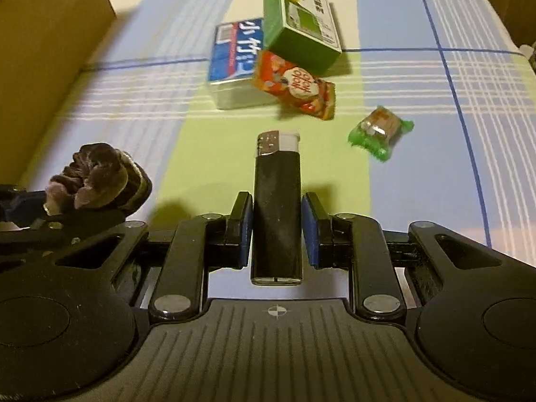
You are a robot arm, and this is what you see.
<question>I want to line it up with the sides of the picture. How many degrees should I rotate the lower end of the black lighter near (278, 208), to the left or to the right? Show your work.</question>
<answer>Ends: lower (280, 285); upper (276, 131)
Result: Turn it 1 degree to the left</answer>
